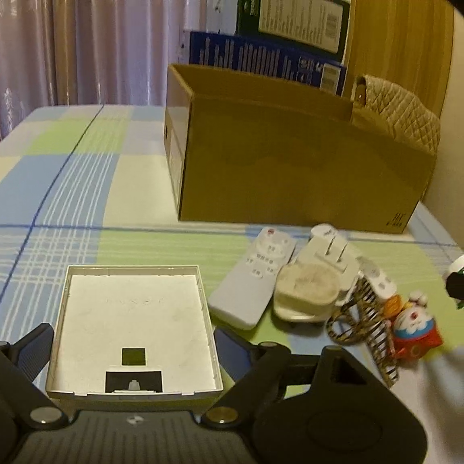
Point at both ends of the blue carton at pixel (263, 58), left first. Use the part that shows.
(179, 45) and (344, 82)
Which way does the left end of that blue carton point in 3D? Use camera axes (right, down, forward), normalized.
x=-0.96, y=-0.06, z=-0.29
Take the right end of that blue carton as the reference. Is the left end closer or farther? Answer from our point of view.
Closer.
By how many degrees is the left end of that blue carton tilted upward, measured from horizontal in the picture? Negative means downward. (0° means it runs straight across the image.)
13
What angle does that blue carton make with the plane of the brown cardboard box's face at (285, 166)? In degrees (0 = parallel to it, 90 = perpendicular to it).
2 degrees.
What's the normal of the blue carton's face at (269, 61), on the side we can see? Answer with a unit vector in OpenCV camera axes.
x=0.19, y=0.62, z=-0.76
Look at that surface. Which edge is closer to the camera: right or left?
Left.
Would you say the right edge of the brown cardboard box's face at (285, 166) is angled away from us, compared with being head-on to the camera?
Yes.
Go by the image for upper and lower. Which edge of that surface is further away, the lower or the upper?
Lower.
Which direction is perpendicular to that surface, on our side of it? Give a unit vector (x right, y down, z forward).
x=0.21, y=0.65, z=-0.73
